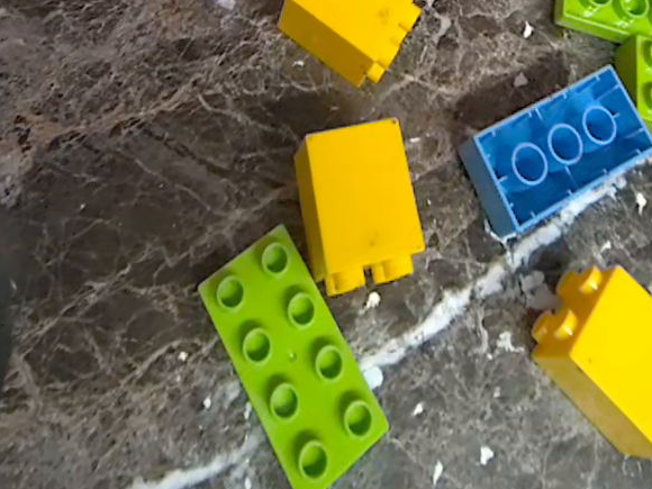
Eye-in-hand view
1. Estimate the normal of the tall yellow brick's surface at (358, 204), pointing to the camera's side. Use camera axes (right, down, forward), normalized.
x=0.15, y=-0.10, z=-0.98
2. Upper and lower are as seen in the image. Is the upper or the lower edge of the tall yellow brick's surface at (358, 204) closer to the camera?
The lower edge.
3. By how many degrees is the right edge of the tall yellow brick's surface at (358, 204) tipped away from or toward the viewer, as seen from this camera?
11° away from the viewer.
